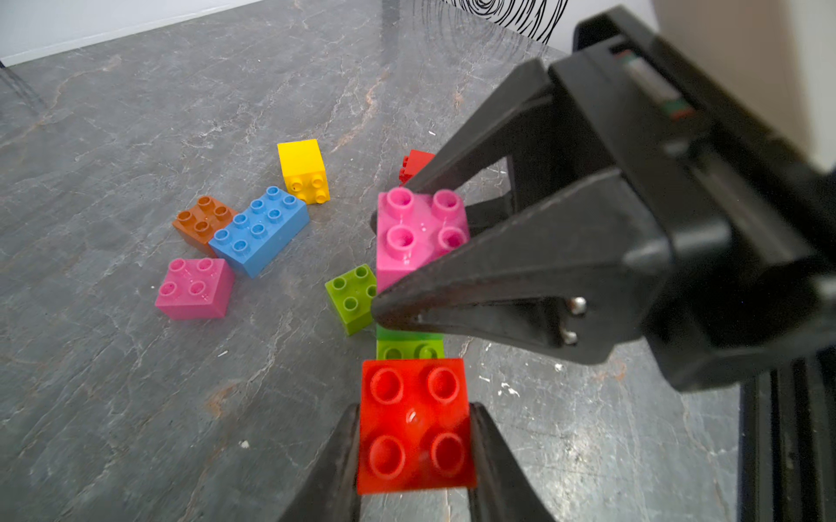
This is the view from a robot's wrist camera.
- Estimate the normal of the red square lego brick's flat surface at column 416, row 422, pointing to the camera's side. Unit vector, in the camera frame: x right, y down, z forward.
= [0.08, -0.45, -0.89]
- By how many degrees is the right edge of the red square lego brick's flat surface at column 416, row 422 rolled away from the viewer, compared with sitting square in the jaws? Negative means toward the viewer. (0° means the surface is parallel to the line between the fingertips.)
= 4
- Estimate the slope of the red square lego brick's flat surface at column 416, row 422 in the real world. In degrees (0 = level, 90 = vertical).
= 8°.
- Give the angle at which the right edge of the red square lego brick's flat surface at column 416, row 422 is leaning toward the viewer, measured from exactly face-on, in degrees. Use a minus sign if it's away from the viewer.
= -4
